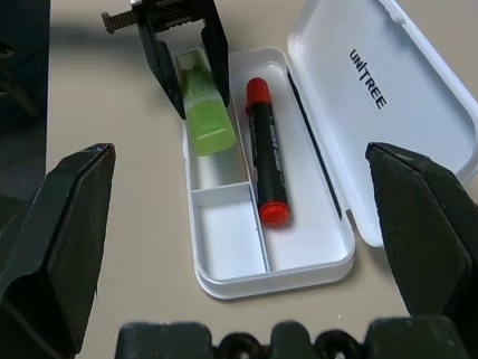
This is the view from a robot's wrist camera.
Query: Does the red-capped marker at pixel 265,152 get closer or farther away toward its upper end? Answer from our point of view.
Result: Farther away.
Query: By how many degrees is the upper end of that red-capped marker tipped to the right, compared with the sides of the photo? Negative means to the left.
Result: -9
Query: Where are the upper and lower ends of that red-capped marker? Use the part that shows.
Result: 253,78 and 276,227
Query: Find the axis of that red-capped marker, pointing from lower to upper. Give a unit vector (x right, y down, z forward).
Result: x=-0.07, y=-0.77, z=0.64
